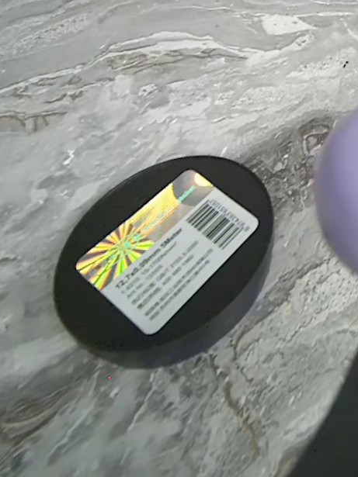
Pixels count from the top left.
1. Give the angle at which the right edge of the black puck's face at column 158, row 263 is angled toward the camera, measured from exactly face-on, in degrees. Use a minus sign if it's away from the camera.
15
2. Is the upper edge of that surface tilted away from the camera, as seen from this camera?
Yes
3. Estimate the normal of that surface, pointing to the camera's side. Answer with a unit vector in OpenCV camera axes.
x=-0.21, y=-0.52, z=-0.83
